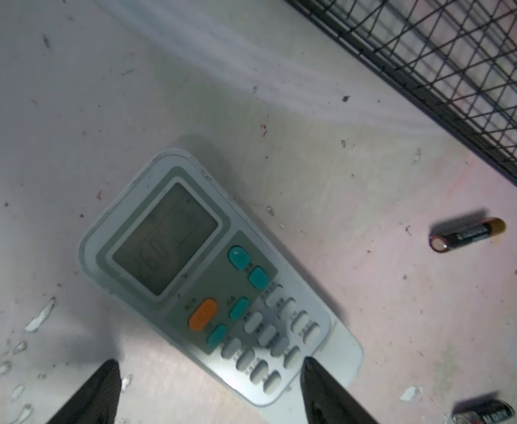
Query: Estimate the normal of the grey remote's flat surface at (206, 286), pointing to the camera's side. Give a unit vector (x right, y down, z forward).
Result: (0.45, 0.06, -0.89)
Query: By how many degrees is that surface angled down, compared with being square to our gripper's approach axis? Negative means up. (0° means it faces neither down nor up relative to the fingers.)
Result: -19
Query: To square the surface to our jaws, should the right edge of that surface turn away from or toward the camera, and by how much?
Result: turn it 14 degrees toward the camera
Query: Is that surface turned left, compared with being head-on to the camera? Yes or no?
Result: no
